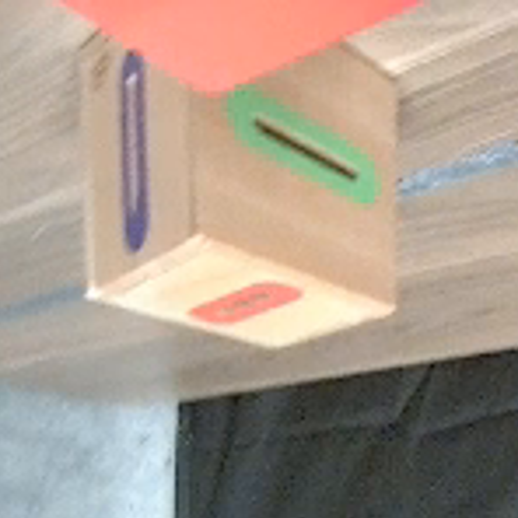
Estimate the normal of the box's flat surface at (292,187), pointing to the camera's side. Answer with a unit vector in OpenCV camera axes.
[0.41, -0.27, -0.87]
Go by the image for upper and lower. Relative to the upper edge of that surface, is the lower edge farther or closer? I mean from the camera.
Closer
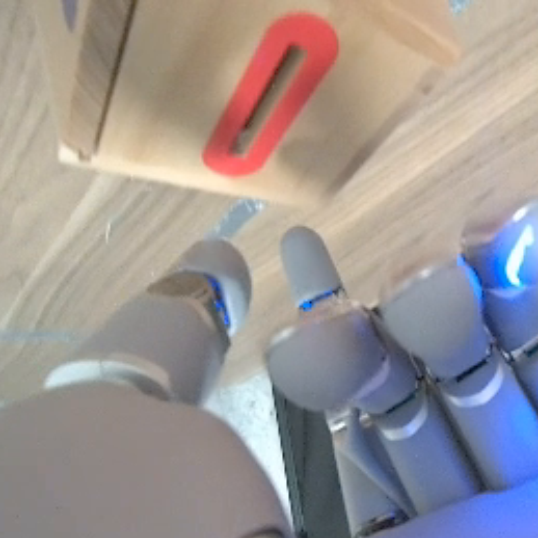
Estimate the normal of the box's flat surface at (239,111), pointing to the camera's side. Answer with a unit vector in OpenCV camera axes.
[0.16, 0.89, -0.42]
